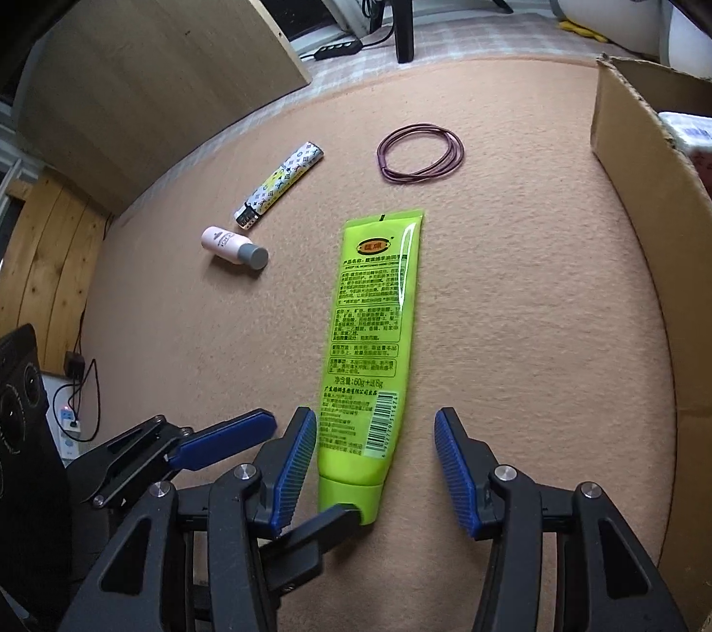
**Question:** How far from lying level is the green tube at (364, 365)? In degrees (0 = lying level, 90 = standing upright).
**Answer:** 5°.

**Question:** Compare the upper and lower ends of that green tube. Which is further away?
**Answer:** The upper end.

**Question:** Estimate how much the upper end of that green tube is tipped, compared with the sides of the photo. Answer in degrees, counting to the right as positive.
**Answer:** 6

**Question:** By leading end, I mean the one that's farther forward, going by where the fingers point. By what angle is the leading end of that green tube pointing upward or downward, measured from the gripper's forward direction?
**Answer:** Upward by 60°.

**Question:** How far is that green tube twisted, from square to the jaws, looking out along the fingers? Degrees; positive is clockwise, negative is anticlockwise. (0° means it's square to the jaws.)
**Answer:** 6

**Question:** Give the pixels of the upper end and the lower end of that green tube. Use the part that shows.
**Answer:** (382, 206) and (348, 523)

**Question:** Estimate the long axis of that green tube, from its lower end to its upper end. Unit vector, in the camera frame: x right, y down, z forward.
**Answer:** x=0.12, y=-0.94, z=0.32

